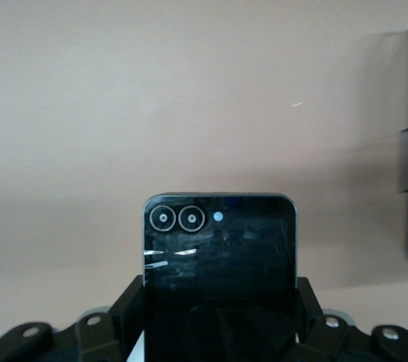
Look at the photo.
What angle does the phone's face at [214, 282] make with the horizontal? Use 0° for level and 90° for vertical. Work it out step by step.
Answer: Normal (right, down, forward): x=-0.14, y=-0.01, z=-0.99
Up: x=-0.07, y=0.17, z=-0.98
Result: 11 degrees
